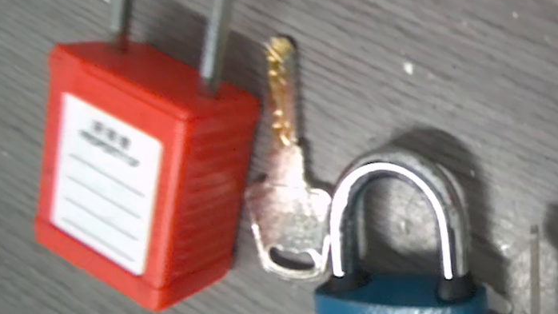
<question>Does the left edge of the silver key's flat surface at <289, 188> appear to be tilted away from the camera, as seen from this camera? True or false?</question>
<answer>True</answer>
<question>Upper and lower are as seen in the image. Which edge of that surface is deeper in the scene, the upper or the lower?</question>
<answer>The lower edge</answer>
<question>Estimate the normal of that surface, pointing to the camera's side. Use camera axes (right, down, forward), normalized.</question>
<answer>x=-0.64, y=0.23, z=-0.73</answer>
